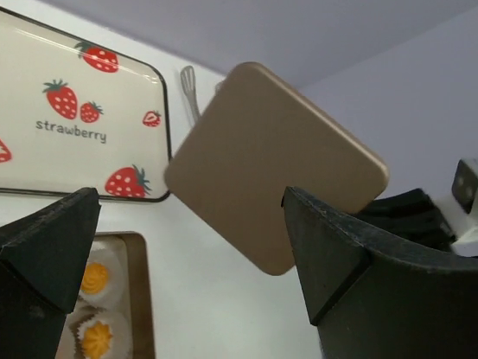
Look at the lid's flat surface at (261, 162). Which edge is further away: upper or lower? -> lower
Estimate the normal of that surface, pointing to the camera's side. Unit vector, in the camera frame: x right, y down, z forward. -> (-0.32, 0.35, -0.88)
